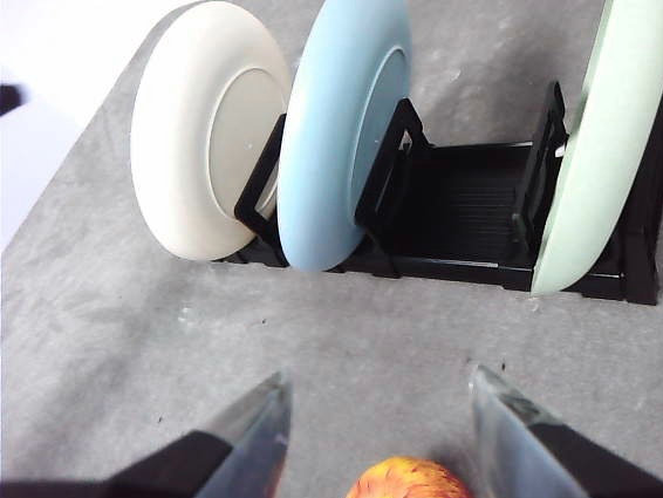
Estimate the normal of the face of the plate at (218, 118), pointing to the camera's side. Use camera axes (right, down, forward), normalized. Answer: (0.88, 0.23, -0.41)
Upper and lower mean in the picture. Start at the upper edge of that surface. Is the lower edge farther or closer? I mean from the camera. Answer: Farther.
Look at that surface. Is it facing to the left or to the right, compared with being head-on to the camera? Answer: Right.
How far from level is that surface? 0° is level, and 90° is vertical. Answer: 72°.
